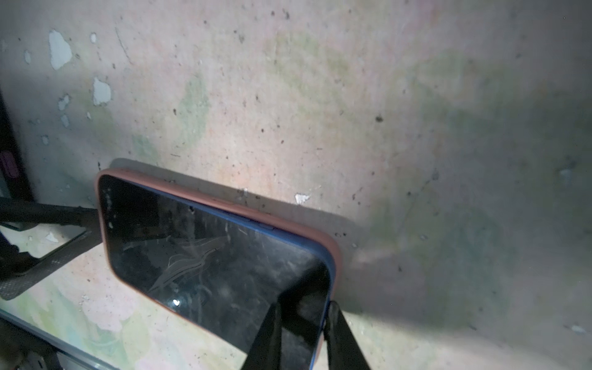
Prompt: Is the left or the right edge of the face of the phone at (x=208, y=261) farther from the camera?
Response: left

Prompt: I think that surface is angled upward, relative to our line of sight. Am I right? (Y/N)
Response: N

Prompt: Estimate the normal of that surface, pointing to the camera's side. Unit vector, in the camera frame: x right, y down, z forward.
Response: x=-0.34, y=0.21, z=-0.92

